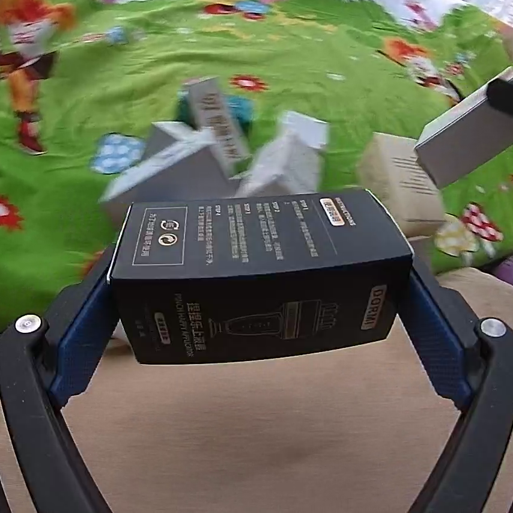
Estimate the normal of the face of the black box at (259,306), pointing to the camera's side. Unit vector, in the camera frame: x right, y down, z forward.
(0.11, 0.61, -0.78)
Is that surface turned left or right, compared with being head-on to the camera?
Right.
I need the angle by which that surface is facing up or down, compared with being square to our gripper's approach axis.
Down by 6 deg.
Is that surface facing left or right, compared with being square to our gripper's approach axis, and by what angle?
Right by 6 deg.
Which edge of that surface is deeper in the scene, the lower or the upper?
Lower.
